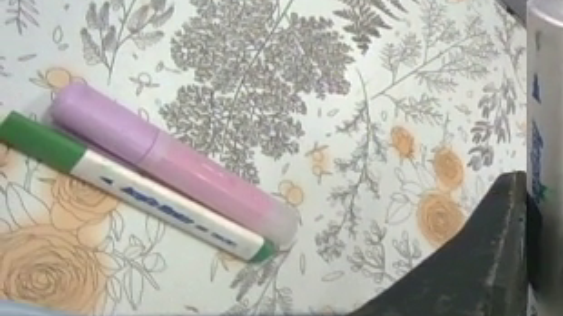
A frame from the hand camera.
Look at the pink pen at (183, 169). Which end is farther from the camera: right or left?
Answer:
the right end
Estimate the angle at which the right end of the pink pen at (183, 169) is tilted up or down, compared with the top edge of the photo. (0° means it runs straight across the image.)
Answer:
down by 31 degrees
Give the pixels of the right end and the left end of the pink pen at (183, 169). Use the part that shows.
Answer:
(294, 235) and (58, 94)
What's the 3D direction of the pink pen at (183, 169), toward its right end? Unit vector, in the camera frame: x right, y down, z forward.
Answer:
x=0.78, y=0.55, z=0.28
